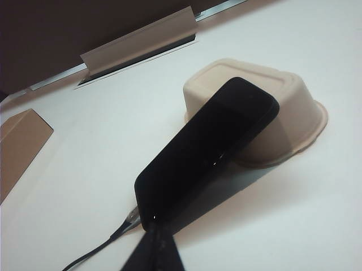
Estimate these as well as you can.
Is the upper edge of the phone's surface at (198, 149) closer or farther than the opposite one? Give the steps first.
Normal (right, down, forward): (-0.66, -0.50, -0.57)
Result: farther
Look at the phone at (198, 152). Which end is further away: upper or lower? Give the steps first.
Ends: lower (135, 219); upper (260, 86)
Axis, upper to lower (right, down, forward): (-0.67, 0.73, 0.14)
Result: lower
